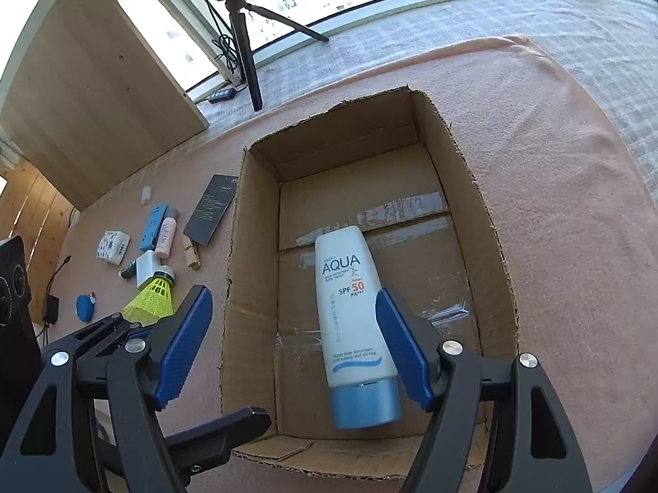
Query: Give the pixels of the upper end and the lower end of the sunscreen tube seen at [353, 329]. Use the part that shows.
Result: [336, 229] and [366, 428]
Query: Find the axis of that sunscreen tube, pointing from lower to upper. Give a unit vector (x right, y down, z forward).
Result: x=-0.13, y=-0.83, z=0.54
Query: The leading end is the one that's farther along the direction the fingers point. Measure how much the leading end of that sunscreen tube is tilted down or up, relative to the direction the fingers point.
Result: up by 35°
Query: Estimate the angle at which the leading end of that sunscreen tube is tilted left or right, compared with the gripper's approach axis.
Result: left by 4°
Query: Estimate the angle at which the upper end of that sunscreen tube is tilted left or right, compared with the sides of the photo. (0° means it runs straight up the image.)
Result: left by 9°
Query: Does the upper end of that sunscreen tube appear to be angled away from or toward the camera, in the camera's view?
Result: away
